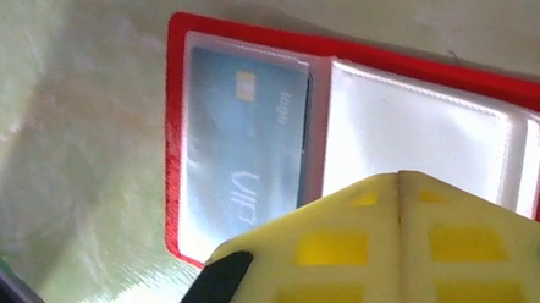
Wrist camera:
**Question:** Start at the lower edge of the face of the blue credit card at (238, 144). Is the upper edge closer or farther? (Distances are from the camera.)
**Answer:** closer

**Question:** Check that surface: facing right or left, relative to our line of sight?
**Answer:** left

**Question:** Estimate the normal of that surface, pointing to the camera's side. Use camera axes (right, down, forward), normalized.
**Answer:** (-0.59, 0.32, -0.74)

